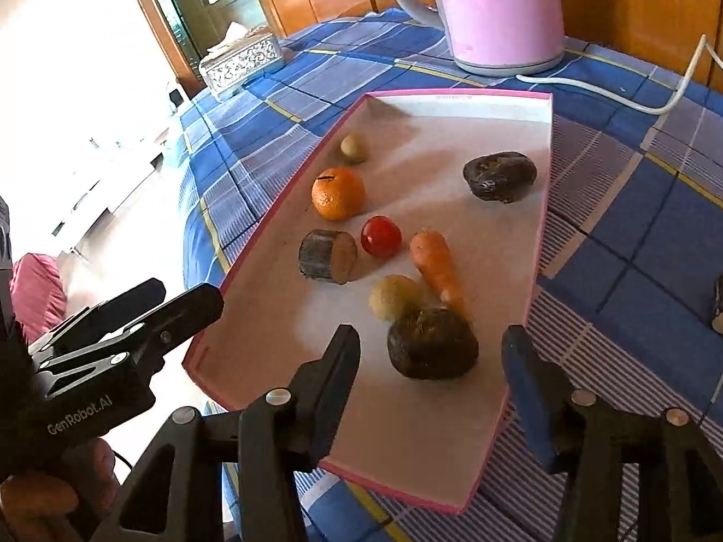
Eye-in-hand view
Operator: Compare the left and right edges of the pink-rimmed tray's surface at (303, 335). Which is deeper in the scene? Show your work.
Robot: Normal (right, down, forward): (-0.35, -0.53, -0.77)
Result: left
